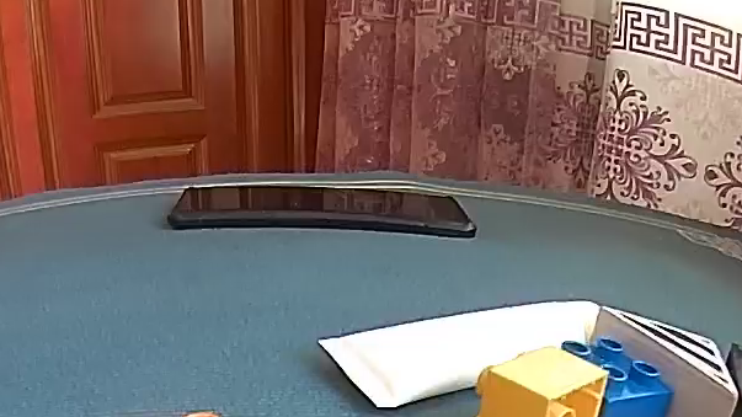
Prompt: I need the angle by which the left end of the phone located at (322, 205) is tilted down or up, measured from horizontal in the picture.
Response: Up by 2 degrees.

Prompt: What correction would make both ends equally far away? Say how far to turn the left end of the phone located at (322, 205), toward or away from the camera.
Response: Turn it away from the camera by 5 degrees.

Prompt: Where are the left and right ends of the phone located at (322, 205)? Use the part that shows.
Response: (167, 209) and (476, 217)

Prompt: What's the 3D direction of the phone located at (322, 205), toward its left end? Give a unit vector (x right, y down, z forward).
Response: x=-0.99, y=-0.04, z=-0.14

